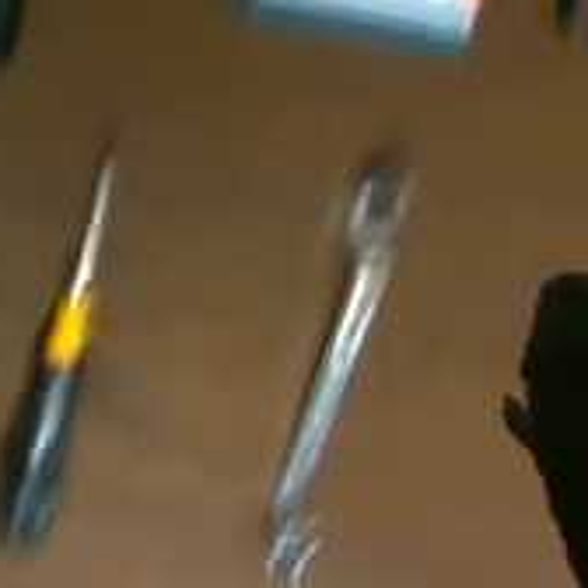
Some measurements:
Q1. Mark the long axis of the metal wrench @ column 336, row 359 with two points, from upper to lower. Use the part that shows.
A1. column 399, row 156 and column 268, row 578

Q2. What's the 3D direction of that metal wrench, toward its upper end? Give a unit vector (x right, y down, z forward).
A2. x=0.27, y=-0.84, z=-0.46

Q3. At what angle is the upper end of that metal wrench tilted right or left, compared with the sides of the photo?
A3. 17 degrees right

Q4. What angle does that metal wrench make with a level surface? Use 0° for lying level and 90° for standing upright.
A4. 0 degrees

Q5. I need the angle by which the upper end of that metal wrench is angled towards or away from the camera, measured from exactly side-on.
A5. 31 degrees towards

